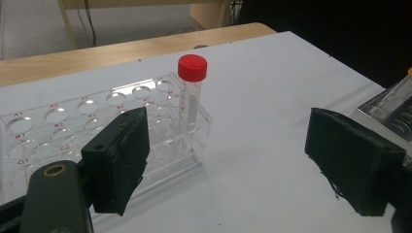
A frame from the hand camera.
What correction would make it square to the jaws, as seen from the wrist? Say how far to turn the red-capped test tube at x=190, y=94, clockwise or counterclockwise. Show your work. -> Ends: lower x=185, y=132; upper x=195, y=54
Axis, upper to lower (right, down, forward): x=-0.14, y=0.64, z=0.75
Fingers: x=0.00, y=-0.30, z=0.95
Result: turn it 10 deg CCW
